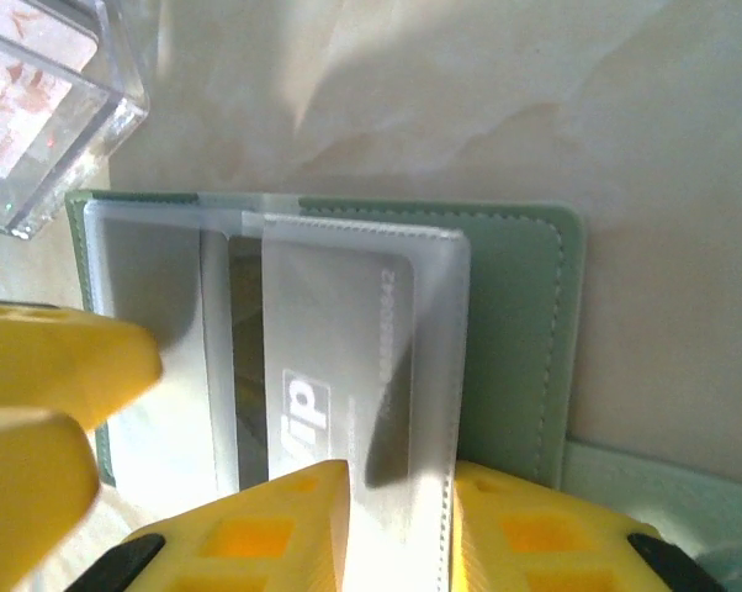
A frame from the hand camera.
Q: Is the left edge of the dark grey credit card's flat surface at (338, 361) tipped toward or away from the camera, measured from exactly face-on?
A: away
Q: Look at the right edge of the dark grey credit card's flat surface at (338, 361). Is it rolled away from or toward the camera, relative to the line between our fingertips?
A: toward
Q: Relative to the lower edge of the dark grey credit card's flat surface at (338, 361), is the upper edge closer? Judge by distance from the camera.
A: yes
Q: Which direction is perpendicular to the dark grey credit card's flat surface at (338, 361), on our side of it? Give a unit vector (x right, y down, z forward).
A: (-0.63, 0.15, -0.76)
